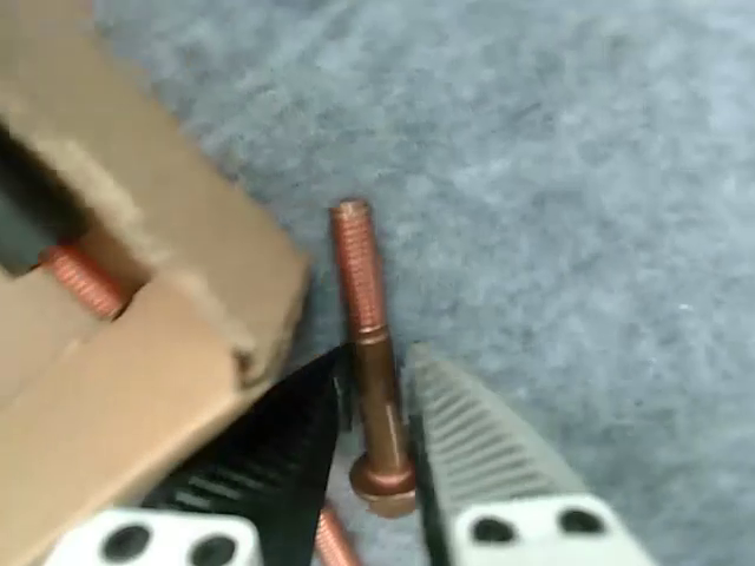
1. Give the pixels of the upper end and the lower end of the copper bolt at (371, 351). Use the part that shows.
(352, 199) and (392, 517)
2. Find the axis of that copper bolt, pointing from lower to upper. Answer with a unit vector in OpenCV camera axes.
x=-0.12, y=-0.97, z=-0.22
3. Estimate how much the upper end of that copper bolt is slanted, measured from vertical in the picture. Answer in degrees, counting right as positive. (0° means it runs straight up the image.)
-7
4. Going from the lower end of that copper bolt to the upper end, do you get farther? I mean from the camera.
no
